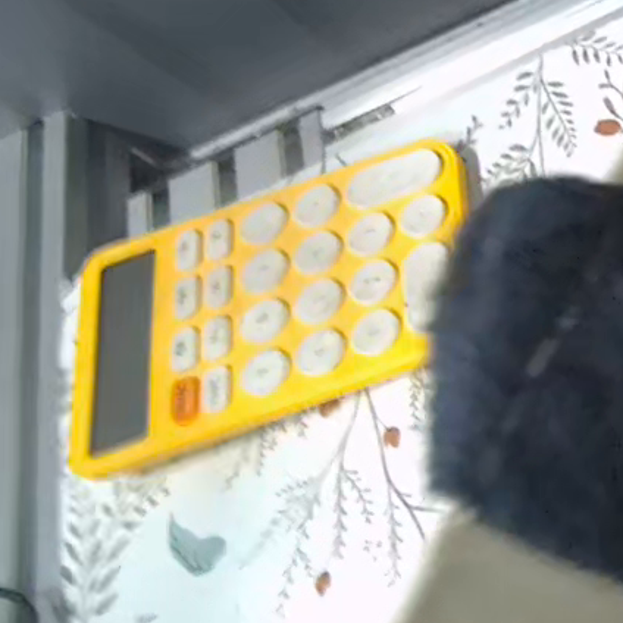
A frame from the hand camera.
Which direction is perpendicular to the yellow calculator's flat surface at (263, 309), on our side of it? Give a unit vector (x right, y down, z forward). x=-0.64, y=-0.37, z=-0.67
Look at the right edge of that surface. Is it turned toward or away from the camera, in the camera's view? Toward
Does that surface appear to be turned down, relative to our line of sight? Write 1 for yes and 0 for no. 0
